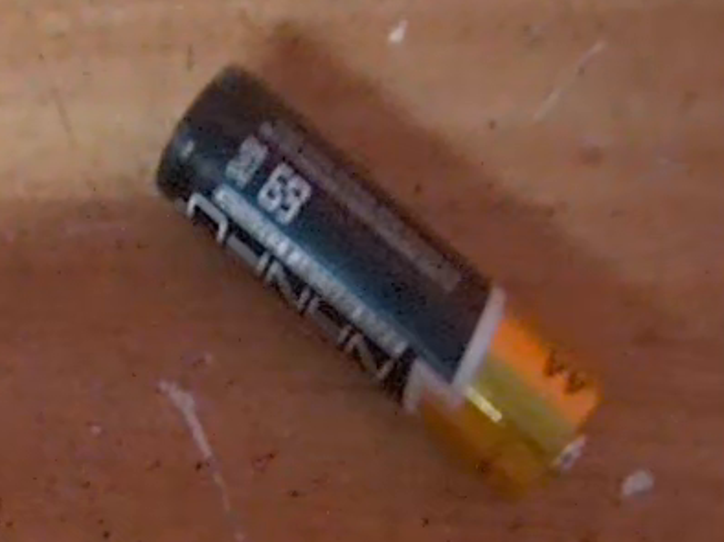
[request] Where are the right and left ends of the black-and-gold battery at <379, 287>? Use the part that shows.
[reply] <570, 461> and <187, 112>
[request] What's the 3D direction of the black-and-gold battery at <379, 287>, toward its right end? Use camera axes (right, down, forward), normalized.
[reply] (0.76, 0.64, -0.13)
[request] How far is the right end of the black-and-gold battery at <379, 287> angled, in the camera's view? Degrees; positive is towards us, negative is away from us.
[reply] 7
